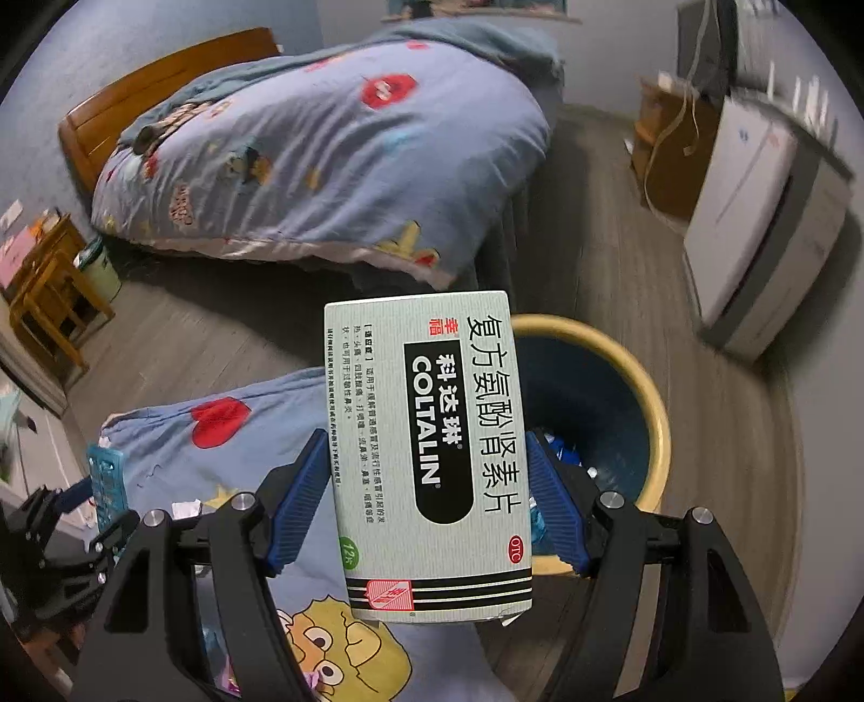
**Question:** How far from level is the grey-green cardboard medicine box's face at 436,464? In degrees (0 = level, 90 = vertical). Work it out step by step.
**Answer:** Normal (right, down, forward): (-0.02, -0.22, -0.98)
Up: (-0.07, -0.59, -0.80)
Result: 24°.

